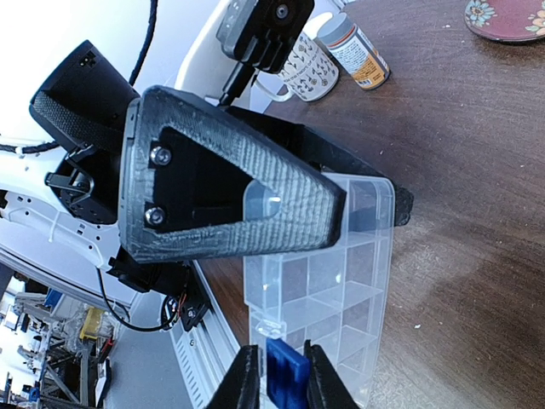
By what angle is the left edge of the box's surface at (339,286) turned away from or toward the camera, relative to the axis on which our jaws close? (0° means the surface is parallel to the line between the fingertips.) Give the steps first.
Normal (right, down, forward): (0.57, 0.16, -0.81)
Line between the fingertips: (1.00, -0.02, -0.03)
Result: toward by 36°
